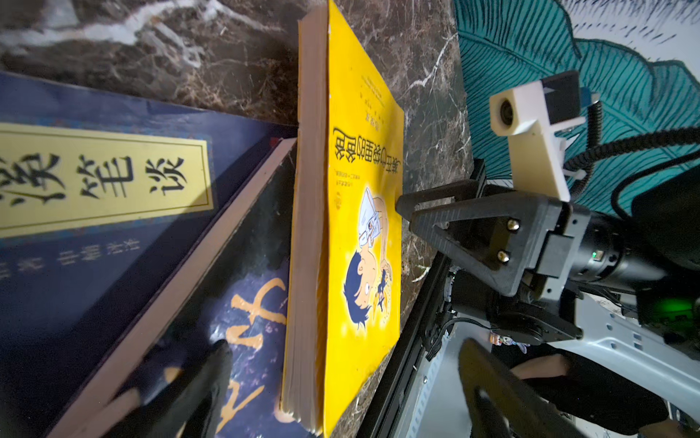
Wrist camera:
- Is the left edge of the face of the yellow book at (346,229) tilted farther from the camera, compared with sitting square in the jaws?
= no
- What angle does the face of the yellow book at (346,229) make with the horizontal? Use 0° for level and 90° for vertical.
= 12°
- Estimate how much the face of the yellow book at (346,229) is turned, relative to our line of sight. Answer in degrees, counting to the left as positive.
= -64
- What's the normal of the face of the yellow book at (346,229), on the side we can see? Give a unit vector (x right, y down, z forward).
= (0.90, -0.01, -0.43)
